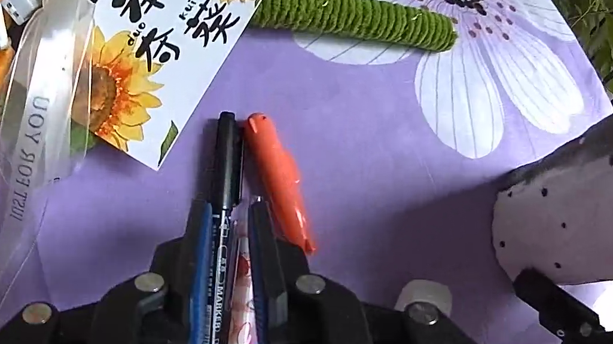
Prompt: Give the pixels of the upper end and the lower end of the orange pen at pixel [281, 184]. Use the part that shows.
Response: [255, 113] and [306, 255]

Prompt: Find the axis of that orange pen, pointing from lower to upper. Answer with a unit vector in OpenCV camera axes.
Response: x=-0.36, y=-0.92, z=0.18

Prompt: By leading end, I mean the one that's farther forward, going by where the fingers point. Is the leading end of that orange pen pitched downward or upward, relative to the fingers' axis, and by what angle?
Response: 51 degrees up

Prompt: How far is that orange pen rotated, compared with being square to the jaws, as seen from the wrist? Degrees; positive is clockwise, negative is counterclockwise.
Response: -22

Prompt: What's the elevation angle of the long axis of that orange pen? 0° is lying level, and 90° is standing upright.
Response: 0 degrees

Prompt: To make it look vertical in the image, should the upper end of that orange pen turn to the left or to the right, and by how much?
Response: turn it 20 degrees right

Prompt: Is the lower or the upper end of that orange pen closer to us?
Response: lower

